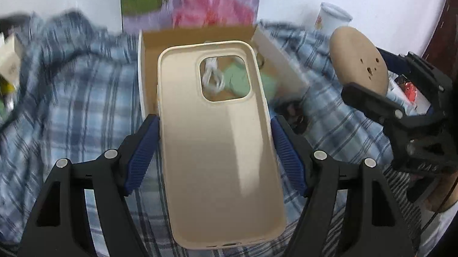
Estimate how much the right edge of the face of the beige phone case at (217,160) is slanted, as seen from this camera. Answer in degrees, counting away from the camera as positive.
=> 2
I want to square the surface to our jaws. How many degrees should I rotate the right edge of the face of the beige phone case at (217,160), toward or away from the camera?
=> turn it toward the camera by 1°
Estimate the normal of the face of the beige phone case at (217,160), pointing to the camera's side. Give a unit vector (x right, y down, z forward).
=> (0.09, -0.22, -0.97)
